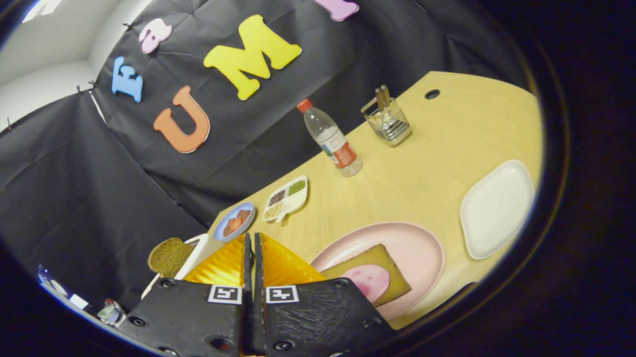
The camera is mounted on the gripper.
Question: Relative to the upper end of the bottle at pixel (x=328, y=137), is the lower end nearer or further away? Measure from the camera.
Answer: further away

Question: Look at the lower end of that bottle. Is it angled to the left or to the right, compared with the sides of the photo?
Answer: right

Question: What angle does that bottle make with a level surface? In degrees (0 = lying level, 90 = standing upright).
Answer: 78°

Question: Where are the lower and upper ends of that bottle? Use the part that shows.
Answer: (x=353, y=174) and (x=301, y=101)

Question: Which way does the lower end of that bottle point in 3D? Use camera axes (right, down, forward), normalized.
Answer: (0.51, 0.78, 0.37)

